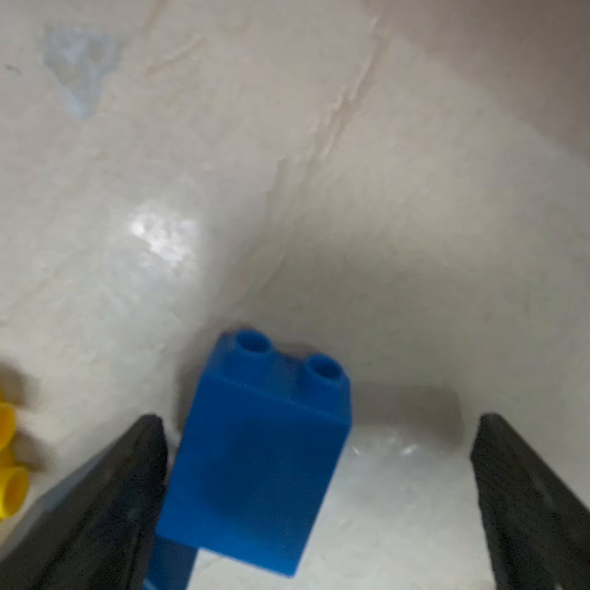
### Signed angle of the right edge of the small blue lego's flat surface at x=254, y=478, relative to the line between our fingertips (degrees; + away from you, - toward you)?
-1

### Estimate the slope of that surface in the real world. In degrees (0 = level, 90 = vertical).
3°

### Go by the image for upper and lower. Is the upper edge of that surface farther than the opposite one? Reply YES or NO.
NO

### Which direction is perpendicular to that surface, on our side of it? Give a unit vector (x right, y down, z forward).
[-0.06, 0.34, -0.94]

